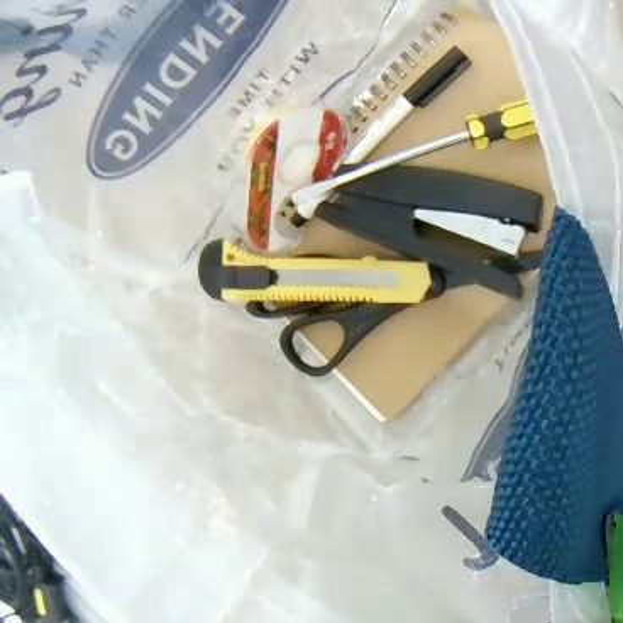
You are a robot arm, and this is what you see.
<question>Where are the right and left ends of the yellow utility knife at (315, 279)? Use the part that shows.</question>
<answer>(432, 285) and (197, 276)</answer>
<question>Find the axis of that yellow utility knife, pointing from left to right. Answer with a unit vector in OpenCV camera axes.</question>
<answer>(0.95, 0.05, -0.32)</answer>
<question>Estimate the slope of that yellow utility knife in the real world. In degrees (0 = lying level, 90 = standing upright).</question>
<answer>4°</answer>
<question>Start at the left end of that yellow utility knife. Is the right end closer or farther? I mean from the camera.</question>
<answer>closer</answer>
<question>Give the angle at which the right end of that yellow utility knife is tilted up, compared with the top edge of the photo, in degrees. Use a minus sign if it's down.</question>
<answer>-2</answer>
